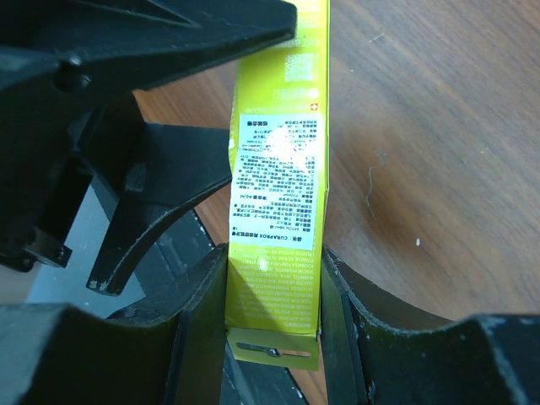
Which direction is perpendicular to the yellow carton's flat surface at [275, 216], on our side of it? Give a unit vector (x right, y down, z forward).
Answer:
(-0.16, -0.19, -0.97)
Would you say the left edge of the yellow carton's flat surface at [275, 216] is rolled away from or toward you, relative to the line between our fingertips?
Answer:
away from me
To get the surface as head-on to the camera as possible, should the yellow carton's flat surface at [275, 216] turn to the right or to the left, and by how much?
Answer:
turn it 9° to the right
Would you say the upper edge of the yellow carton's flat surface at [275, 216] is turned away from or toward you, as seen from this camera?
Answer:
away from me
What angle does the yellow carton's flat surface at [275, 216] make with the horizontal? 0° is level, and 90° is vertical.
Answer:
21°
